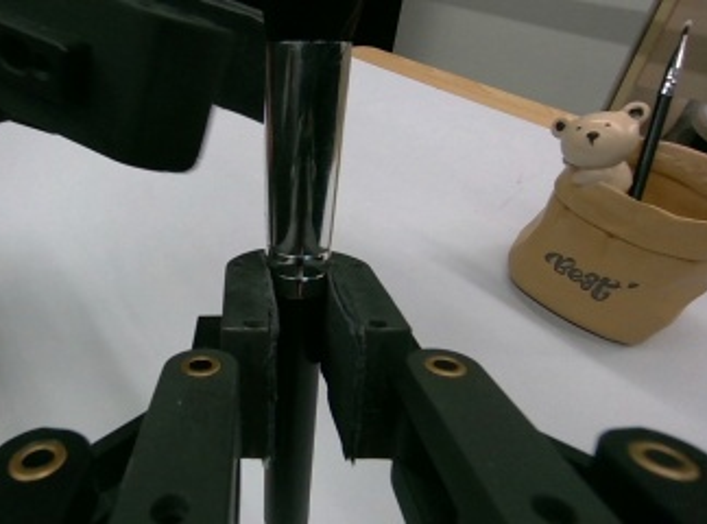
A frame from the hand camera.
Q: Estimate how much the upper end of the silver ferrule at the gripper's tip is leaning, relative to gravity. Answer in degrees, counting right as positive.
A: -1
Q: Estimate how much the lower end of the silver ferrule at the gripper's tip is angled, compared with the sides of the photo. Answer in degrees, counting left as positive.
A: 2
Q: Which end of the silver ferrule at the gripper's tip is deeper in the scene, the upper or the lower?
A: The lower end.
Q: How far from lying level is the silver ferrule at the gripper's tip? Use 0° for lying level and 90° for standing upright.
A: 73°.
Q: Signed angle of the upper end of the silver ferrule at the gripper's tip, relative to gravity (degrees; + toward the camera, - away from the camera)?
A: -17
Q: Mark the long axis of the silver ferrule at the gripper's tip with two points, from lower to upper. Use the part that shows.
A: (299, 296) and (309, 41)
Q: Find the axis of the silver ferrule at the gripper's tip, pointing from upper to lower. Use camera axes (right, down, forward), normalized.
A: (-0.08, 0.91, 0.41)
